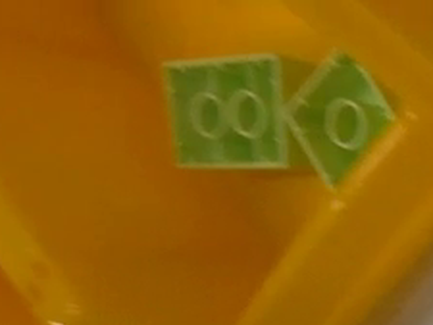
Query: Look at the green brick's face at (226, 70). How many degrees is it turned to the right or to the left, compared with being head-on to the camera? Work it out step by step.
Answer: Normal (right, down, forward): (-0.70, -0.06, -0.71)
Result: to the left by 44 degrees
